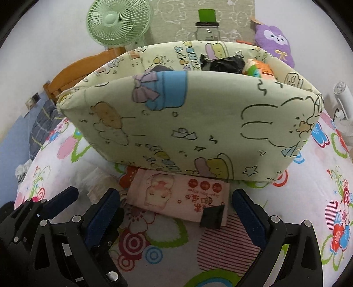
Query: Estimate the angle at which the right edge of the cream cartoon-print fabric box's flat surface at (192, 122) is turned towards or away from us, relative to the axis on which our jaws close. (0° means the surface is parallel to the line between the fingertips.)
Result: towards by 11 degrees
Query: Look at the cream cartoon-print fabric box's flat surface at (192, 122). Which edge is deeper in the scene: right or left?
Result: left
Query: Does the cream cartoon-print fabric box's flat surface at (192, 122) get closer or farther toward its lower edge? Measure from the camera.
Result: farther
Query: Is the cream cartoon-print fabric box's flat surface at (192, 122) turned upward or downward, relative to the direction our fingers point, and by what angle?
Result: down by 40 degrees
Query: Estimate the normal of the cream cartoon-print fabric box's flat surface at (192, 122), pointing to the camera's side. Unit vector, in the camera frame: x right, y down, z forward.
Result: [-0.19, 0.77, -0.61]
